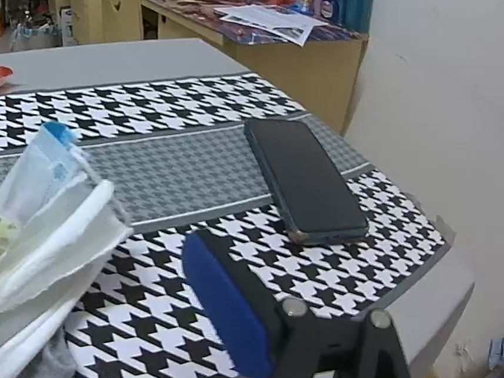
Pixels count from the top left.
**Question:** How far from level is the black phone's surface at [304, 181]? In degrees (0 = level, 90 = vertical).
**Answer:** 0°

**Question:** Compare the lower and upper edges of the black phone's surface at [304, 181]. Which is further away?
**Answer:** The upper edge

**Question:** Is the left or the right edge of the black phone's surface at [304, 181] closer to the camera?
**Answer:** The left edge

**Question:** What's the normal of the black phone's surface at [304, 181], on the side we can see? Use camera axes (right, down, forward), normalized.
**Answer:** x=0.25, y=-0.77, z=-0.59

